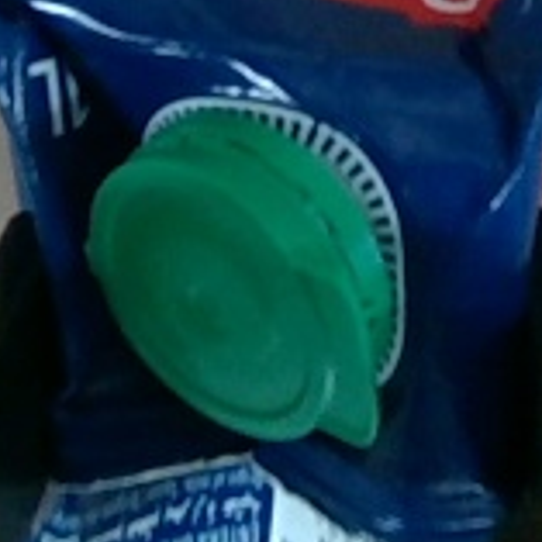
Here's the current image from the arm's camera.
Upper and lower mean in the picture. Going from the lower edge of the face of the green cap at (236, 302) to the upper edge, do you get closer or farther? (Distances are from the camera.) closer
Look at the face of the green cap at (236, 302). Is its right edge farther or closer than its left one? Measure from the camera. closer
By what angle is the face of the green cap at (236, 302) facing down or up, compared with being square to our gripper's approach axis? 12° down
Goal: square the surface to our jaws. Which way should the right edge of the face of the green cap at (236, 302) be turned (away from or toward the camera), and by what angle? turn it 19° away from the camera
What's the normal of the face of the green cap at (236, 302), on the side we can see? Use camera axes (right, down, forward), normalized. (-0.38, 0.59, -0.71)
